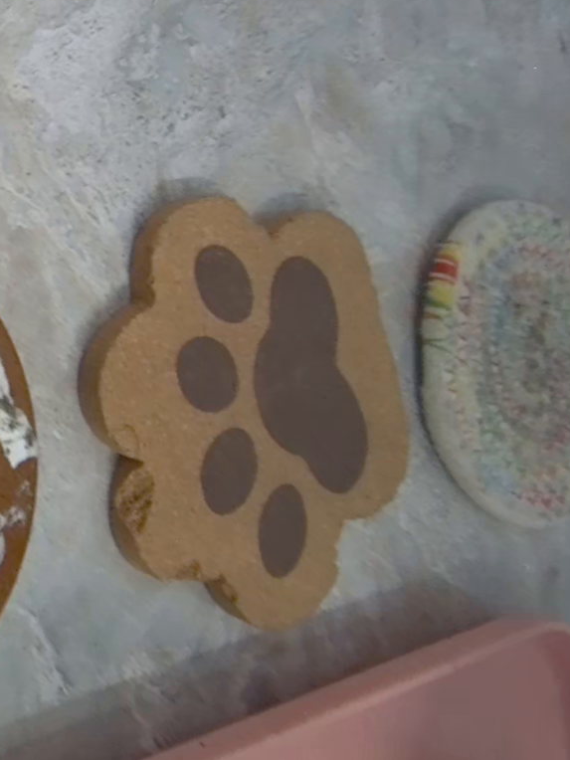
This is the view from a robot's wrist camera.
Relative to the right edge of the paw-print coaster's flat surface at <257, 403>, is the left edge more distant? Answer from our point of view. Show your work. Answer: Normal (right, down, forward): [0.84, 0.08, -0.54]
Result: no
